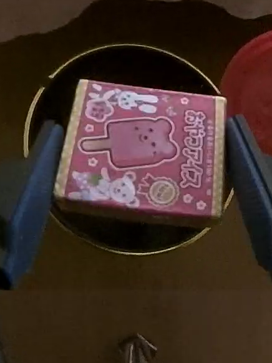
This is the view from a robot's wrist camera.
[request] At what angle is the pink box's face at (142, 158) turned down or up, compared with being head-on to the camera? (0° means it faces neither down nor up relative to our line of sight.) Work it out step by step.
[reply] Normal (right, down, forward): [0.03, -0.31, -0.95]
Result: up by 22 degrees
